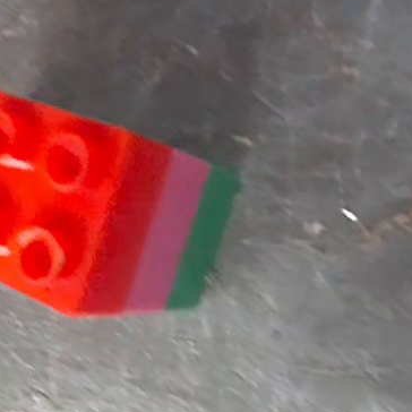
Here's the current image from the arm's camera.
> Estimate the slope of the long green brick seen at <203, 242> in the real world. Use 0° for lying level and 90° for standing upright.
6 degrees
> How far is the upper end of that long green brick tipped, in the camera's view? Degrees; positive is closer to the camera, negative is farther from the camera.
-3
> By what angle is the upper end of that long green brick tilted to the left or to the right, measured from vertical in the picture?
18 degrees to the right
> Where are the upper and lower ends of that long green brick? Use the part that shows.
<227, 169> and <179, 313>
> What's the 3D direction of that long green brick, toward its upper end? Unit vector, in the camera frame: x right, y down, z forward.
(0.32, -0.94, 0.09)
